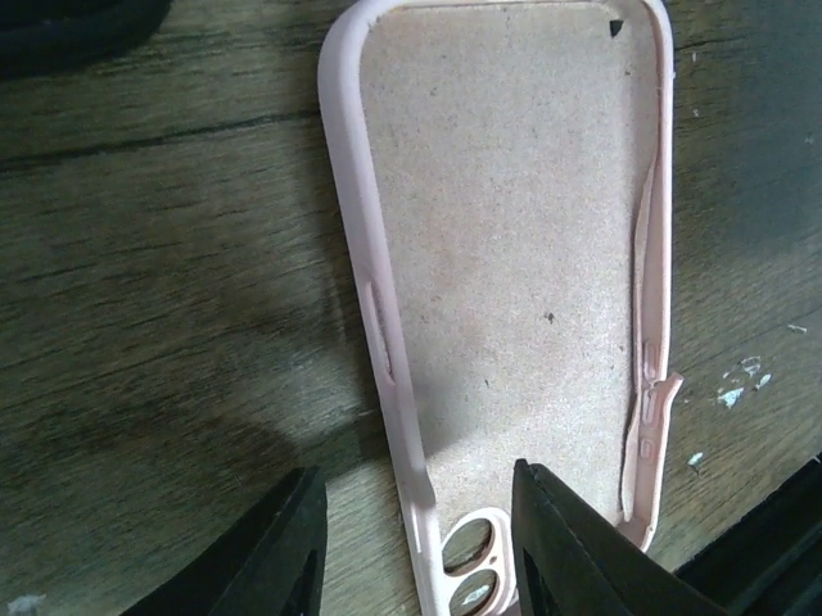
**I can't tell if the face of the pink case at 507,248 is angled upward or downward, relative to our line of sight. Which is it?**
down

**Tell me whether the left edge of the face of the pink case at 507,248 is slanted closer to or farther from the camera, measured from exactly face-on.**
closer

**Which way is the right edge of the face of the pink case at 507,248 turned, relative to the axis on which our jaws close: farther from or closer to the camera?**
farther

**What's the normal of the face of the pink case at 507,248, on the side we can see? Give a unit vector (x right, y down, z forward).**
(0.45, 0.24, -0.86)

